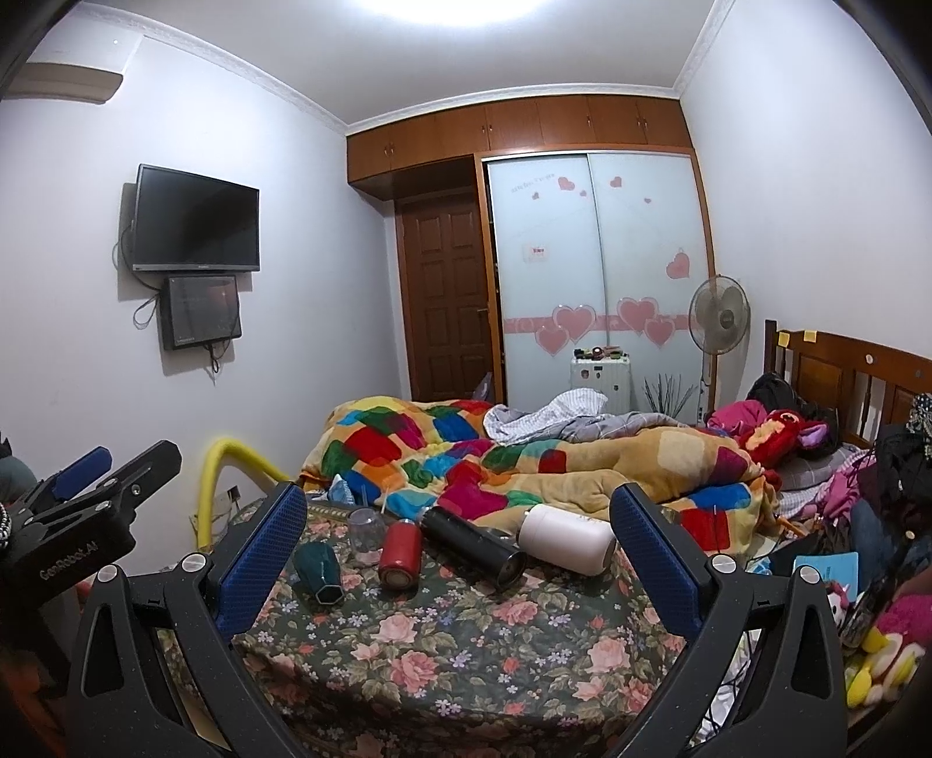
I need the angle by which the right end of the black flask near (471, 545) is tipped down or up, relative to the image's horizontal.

down by 33°

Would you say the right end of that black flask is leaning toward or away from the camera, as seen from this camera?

toward the camera

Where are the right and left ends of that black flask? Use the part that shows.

(520, 576) and (424, 512)

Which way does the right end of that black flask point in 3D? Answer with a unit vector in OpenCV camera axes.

[0.66, 0.14, -0.74]

